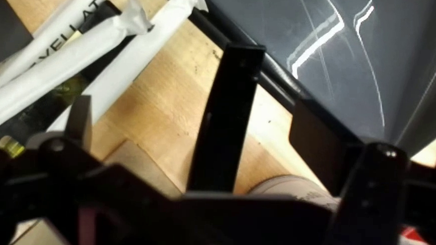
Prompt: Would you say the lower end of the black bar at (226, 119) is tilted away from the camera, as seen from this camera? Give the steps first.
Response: Ends: lower (212, 198); upper (240, 42)
Axis, upper to lower (right, down, forward): [-0.18, 0.95, 0.27]
Result: Yes.

